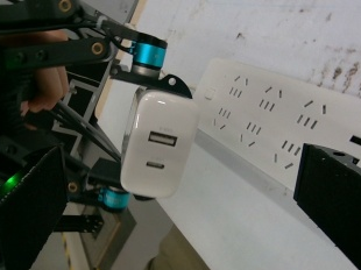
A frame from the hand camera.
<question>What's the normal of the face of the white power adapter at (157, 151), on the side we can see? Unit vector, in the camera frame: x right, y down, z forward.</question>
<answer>x=0.13, y=0.29, z=-0.95</answer>
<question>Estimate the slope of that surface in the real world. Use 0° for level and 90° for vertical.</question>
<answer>61°.</answer>
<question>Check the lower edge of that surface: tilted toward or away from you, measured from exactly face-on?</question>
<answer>Away.</answer>
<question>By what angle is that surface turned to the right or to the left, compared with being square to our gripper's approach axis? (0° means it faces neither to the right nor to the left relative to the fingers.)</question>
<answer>1° right.</answer>
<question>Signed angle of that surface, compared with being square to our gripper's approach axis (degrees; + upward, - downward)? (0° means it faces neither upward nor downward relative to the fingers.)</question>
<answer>0</answer>
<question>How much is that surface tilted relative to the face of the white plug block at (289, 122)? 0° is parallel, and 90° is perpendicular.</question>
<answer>61°.</answer>
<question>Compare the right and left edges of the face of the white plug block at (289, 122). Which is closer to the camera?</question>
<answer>Right.</answer>
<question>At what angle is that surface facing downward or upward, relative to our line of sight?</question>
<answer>16° up.</answer>
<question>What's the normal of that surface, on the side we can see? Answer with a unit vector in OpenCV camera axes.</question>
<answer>x=-0.71, y=-0.22, z=-0.67</answer>
